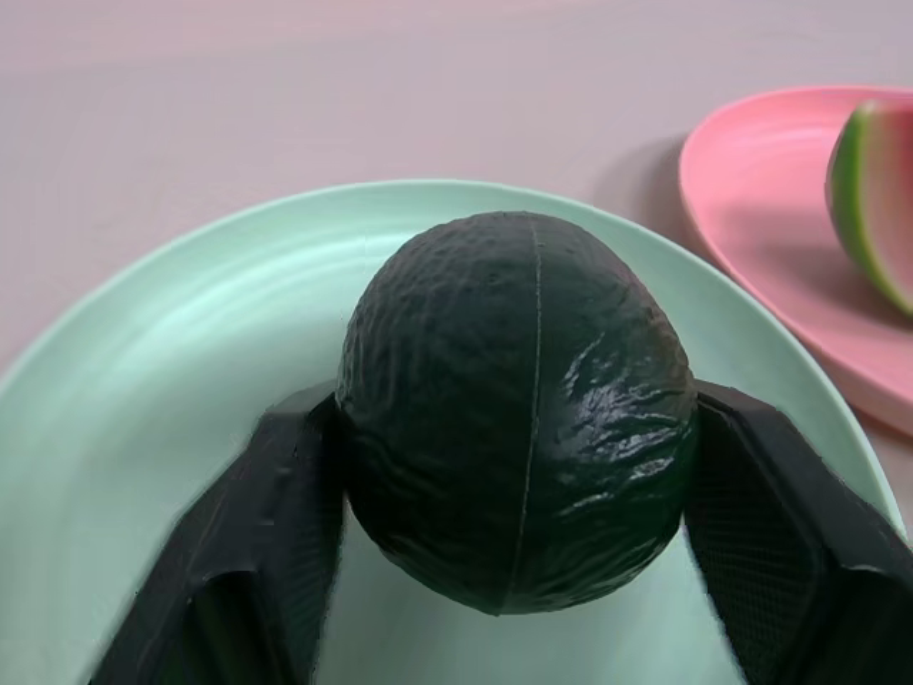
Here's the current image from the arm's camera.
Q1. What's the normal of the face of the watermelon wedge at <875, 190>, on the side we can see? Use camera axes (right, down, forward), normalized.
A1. x=-0.18, y=0.19, z=-0.97

